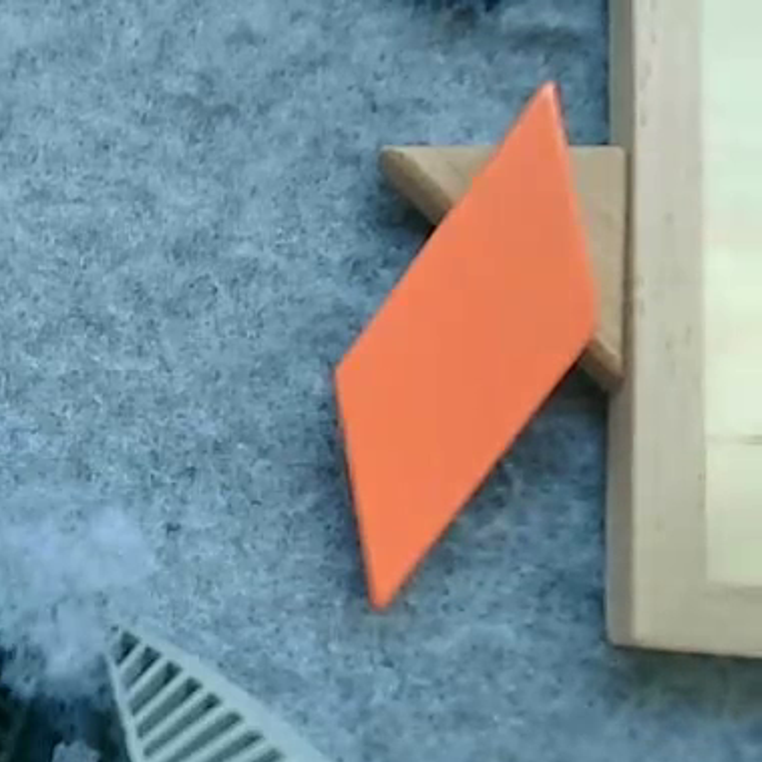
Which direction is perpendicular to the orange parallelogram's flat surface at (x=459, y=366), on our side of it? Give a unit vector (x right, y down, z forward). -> (-0.03, -0.13, -0.99)
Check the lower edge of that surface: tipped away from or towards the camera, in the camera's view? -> Towards
